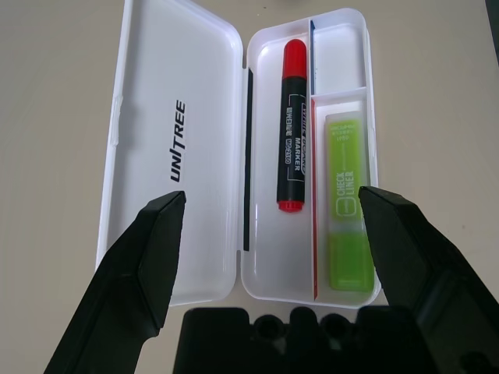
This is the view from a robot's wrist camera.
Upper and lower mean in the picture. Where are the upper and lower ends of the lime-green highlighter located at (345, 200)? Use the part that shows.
(344, 113) and (347, 290)
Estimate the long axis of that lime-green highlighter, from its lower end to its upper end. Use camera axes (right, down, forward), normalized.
[0.04, -0.98, 0.21]
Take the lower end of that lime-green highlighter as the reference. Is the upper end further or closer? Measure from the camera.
Further
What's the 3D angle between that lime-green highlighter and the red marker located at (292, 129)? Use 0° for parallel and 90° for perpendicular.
1 degree
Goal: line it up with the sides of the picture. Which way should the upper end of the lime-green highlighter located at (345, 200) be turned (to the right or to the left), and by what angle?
Turn it 1 degree right
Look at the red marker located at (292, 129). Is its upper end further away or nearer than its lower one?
Further away
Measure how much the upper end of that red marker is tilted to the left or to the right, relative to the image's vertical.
2 degrees right
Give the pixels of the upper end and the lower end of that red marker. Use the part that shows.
(295, 39) and (290, 212)
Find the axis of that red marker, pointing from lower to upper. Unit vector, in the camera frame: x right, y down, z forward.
[0.06, -0.98, 0.21]
